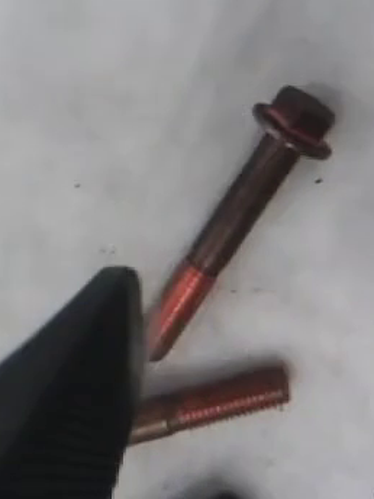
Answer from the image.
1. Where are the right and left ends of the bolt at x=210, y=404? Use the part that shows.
x=289, y=382 and x=126, y=427
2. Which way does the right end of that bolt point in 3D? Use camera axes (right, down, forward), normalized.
x=0.93, y=-0.26, z=-0.26
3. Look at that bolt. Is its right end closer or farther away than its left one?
closer
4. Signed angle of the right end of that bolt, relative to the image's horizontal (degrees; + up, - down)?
15
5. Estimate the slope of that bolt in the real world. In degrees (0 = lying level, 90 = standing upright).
2 deg
